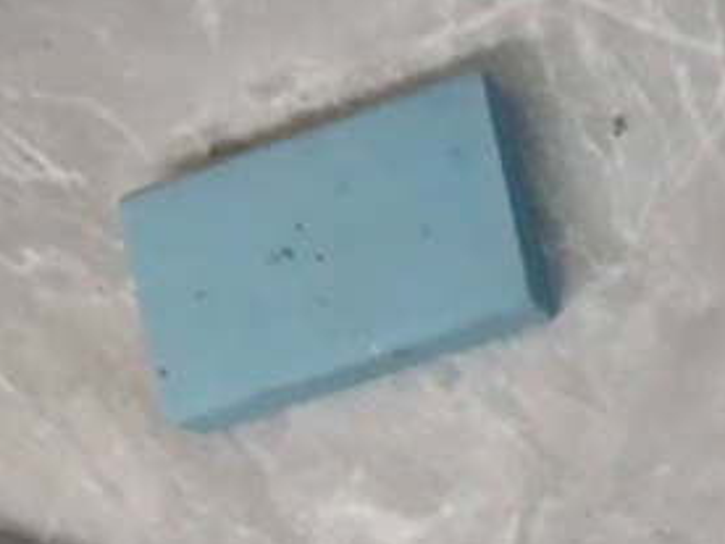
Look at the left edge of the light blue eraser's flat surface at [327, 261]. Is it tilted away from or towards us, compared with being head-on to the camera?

Away from us.

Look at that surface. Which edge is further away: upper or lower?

The upper edge.

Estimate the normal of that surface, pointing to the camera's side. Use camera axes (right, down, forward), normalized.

[-0.40, -0.19, -0.90]

